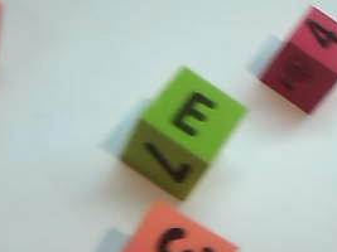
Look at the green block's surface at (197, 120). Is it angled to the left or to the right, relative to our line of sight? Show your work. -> Normal (right, down, forward): x=0.27, y=-0.52, z=-0.81
Result: Right.
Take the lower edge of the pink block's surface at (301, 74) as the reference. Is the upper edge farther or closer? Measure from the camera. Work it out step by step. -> Normal (right, down, forward): x=-0.52, y=0.63, z=-0.58
Result: Closer.
